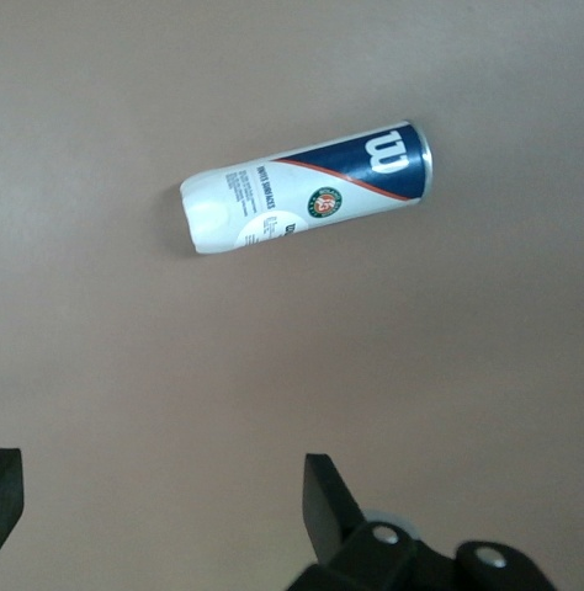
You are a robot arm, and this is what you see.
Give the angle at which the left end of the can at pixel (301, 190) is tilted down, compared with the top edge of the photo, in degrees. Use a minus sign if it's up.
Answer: 17
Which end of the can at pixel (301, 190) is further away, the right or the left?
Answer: right
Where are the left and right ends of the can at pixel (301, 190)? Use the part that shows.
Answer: (188, 224) and (430, 152)
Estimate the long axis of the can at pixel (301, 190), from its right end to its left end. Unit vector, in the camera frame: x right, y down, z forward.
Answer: [-0.95, 0.28, -0.12]
